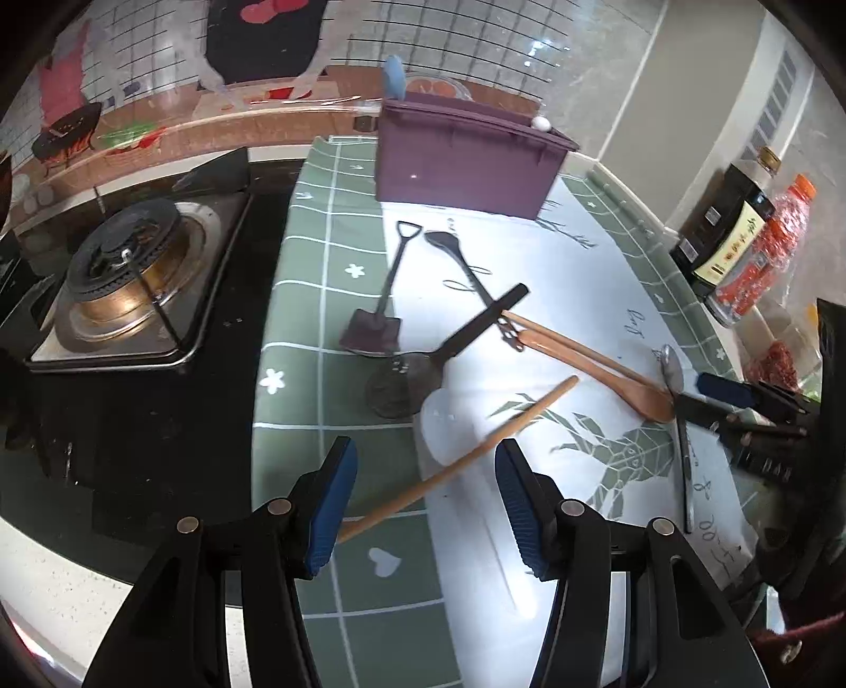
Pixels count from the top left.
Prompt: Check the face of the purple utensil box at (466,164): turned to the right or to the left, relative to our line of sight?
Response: right

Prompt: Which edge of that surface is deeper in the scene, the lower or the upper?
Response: lower

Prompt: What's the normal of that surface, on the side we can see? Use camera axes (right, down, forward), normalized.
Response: [0.14, 0.83, -0.54]

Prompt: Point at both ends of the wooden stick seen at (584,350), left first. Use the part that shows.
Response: (502,312) and (662,391)

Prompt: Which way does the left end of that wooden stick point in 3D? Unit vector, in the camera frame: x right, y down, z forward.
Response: [-0.92, -0.38, 0.07]

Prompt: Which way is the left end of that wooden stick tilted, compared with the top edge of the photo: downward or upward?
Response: up

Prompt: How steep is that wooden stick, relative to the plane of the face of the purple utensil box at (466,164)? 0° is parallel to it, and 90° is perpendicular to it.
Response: 29 deg

